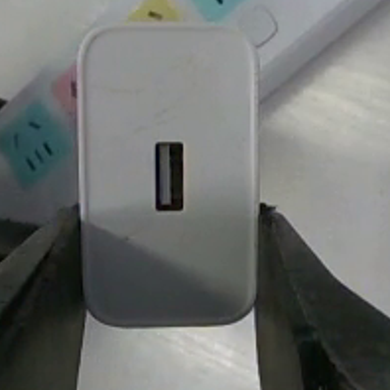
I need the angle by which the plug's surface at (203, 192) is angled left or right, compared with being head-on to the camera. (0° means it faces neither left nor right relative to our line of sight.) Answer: 2° right
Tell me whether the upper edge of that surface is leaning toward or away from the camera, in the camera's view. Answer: toward
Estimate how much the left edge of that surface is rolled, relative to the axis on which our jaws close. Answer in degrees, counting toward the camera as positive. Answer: 3
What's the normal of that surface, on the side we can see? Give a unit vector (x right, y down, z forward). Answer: x=0.03, y=0.21, z=-0.98
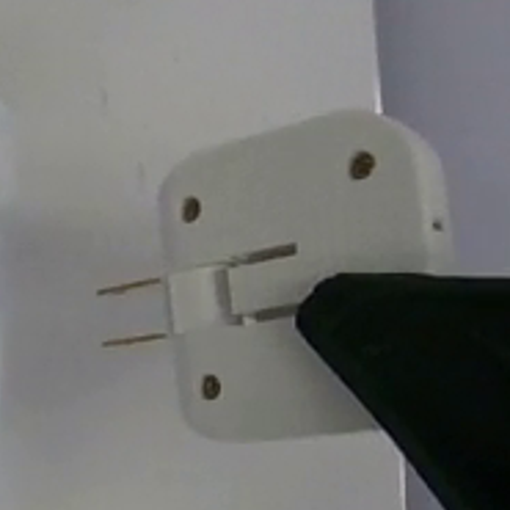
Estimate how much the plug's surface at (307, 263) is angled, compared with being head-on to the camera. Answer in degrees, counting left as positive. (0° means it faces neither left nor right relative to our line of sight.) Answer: 22
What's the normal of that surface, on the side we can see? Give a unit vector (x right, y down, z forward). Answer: x=-0.41, y=-0.14, z=-0.90
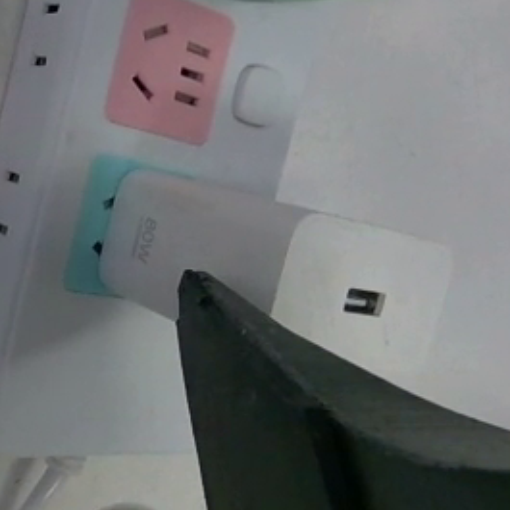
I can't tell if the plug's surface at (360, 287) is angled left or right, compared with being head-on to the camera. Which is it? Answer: right
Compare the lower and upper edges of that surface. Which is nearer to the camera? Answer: upper
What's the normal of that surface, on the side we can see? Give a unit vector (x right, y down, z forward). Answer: x=0.68, y=0.24, z=-0.70
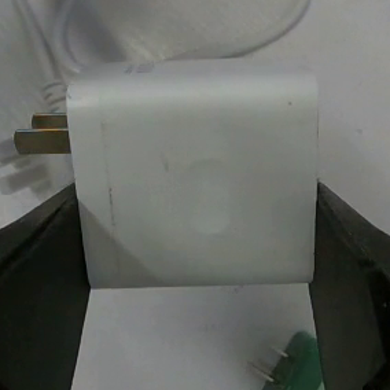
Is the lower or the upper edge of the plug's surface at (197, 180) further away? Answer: lower
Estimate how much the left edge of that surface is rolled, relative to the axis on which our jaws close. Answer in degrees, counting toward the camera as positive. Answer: 1
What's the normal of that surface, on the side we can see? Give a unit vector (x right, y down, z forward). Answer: x=-0.03, y=0.41, z=-0.91
